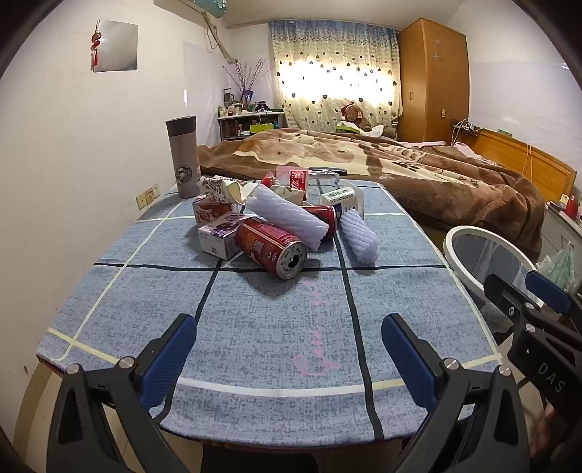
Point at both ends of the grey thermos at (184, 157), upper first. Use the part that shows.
(181, 117) and (190, 198)
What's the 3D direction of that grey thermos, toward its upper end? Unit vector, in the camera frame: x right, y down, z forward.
(0.03, -0.85, -0.52)
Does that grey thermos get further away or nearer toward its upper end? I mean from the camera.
nearer
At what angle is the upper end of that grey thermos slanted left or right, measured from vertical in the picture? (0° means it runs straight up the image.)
6° left
